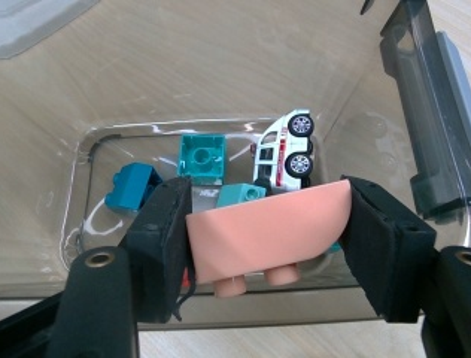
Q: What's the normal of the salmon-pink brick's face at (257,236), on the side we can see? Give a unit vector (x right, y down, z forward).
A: (0.10, 0.00, -0.99)
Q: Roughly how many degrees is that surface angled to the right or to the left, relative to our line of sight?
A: 10 degrees to the right
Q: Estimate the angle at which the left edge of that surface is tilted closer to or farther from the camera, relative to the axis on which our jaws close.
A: 6 degrees closer to the camera
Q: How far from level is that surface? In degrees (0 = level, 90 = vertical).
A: 21 degrees
